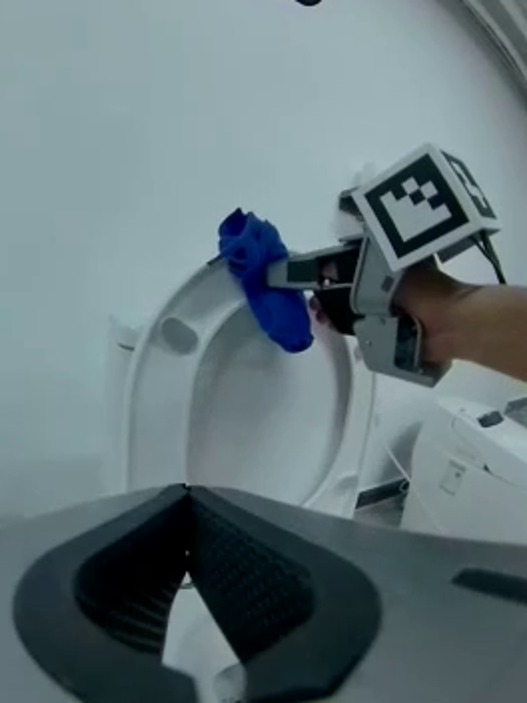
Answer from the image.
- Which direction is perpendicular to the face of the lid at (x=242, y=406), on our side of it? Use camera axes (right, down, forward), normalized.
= x=0.58, y=0.13, z=-0.80
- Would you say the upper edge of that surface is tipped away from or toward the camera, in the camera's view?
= Toward.
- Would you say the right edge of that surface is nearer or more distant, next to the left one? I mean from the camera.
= More distant.
